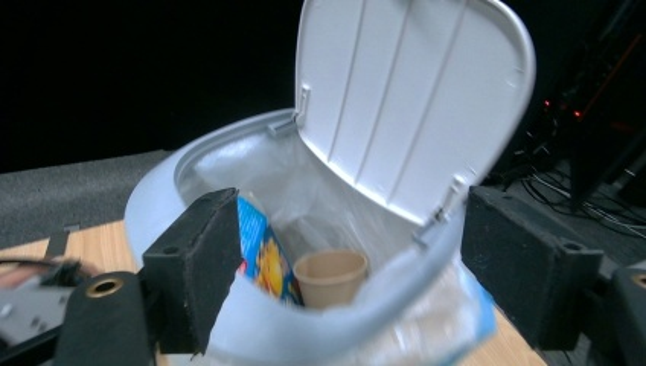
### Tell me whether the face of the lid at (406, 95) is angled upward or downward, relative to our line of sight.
Downward

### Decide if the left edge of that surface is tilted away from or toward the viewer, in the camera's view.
Away from the viewer

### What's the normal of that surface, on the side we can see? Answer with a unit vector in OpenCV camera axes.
x=-0.70, y=0.32, z=-0.64

